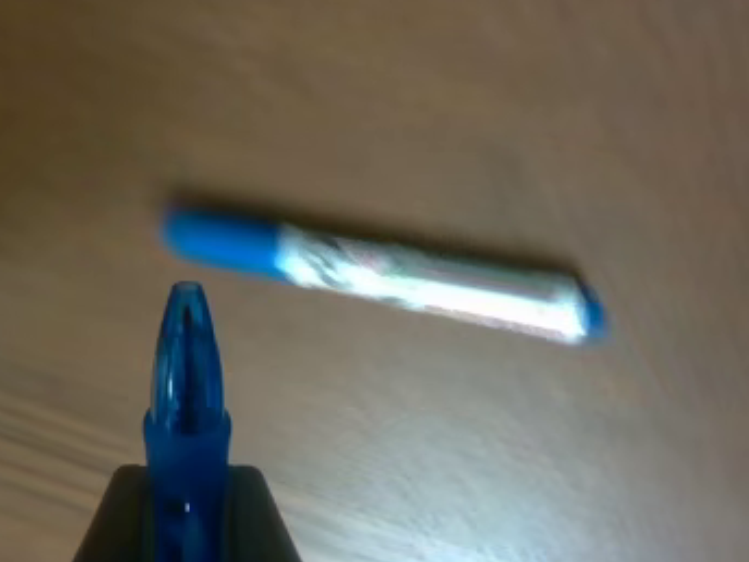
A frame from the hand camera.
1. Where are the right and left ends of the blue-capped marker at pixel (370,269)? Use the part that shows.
(607,317) and (165,228)
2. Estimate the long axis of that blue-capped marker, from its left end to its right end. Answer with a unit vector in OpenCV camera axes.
(0.96, 0.19, 0.21)
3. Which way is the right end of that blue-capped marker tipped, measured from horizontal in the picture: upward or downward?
Downward
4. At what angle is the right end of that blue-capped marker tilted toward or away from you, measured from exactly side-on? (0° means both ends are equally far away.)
Away from me by 13 deg
